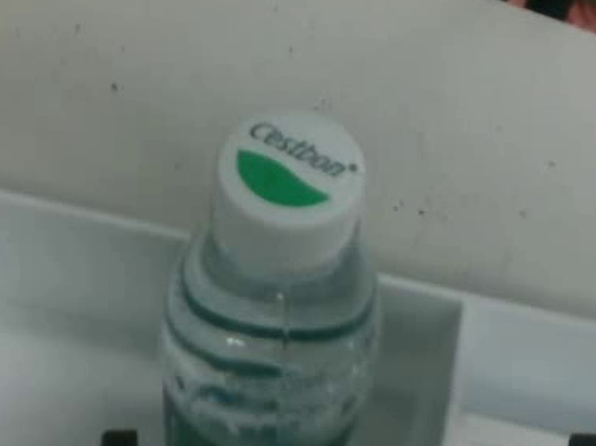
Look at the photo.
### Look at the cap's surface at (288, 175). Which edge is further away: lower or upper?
the upper edge

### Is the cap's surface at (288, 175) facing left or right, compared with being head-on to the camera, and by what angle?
right by 2°

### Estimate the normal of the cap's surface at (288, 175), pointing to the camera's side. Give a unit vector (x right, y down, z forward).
[0.03, -0.53, -0.85]

